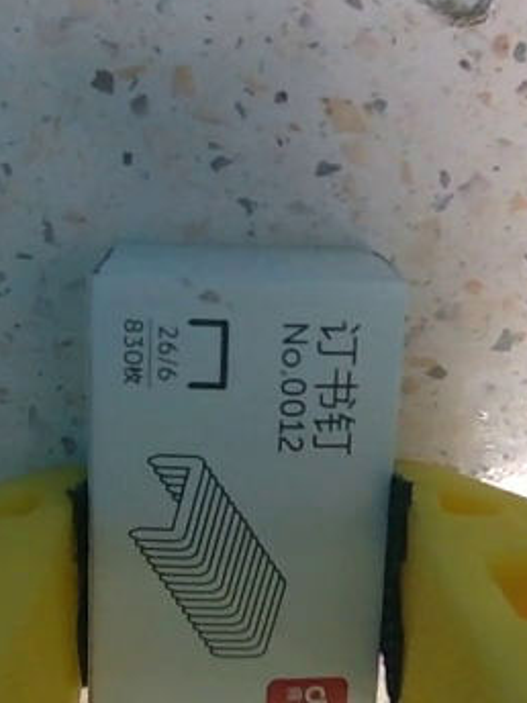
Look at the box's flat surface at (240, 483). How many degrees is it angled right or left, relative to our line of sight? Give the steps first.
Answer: Normal (right, down, forward): x=0.10, y=0.29, z=-0.95
Result: right by 5 deg
